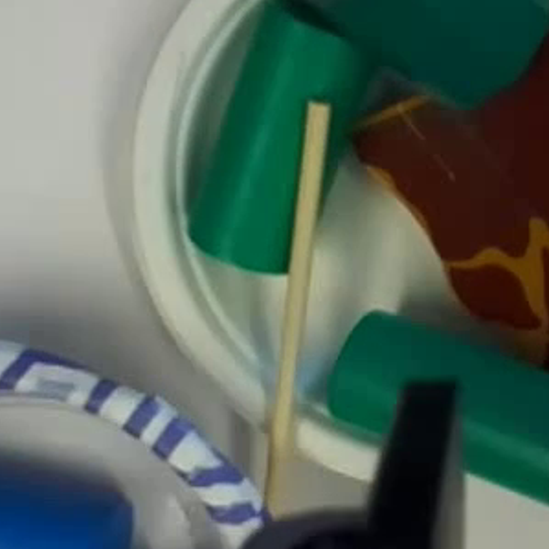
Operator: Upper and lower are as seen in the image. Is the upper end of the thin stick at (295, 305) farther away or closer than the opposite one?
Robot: Closer.
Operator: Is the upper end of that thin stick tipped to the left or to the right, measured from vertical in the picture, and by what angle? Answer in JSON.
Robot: {"direction": "right", "degrees": 7}
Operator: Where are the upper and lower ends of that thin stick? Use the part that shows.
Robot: (319, 101) and (271, 513)
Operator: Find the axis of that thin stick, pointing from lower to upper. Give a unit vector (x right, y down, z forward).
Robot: x=0.09, y=-0.89, z=-0.45
